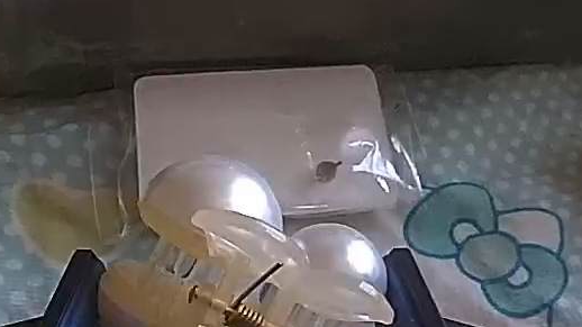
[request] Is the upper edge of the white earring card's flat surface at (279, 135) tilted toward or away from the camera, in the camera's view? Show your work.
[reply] Normal (right, down, forward): x=0.18, y=-0.39, z=-0.90
Result: away from the camera
